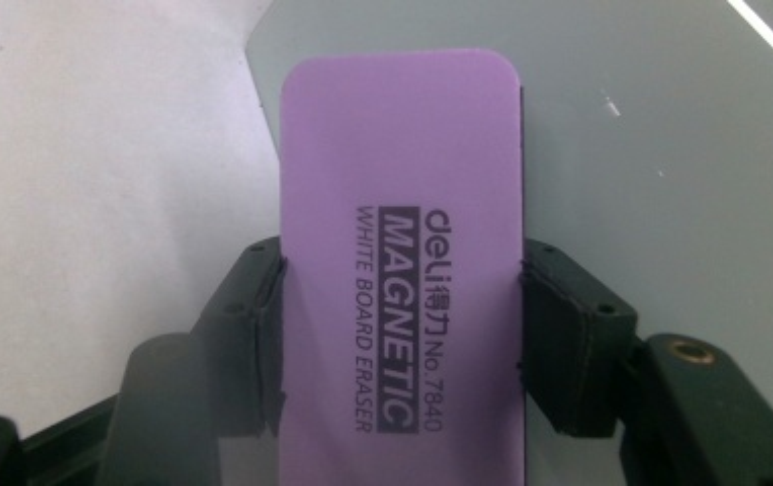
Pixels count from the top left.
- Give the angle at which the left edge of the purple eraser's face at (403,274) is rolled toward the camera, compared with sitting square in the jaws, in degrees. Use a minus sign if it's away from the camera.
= -7
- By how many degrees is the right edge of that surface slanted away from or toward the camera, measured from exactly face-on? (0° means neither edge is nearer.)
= 1° toward the camera
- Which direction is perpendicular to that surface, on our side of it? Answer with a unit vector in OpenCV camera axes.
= [-0.05, -0.09, -0.99]
